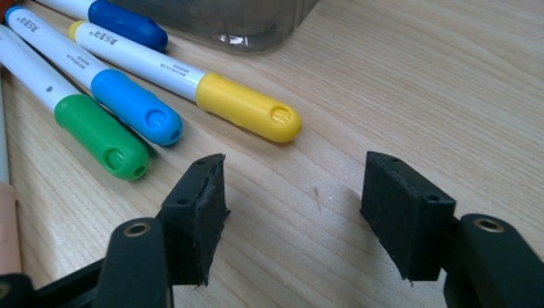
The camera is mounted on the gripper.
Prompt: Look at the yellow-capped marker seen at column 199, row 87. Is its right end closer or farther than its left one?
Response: Closer.

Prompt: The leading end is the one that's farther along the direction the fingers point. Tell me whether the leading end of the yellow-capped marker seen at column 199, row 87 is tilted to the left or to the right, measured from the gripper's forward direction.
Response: Left.

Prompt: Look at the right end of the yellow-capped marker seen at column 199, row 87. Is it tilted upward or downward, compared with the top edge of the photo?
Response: Down.

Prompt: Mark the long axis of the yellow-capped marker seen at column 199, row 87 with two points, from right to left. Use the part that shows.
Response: column 299, row 131 and column 69, row 30

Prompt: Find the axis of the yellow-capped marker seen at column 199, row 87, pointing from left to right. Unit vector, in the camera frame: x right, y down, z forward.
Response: [0.87, 0.42, -0.27]

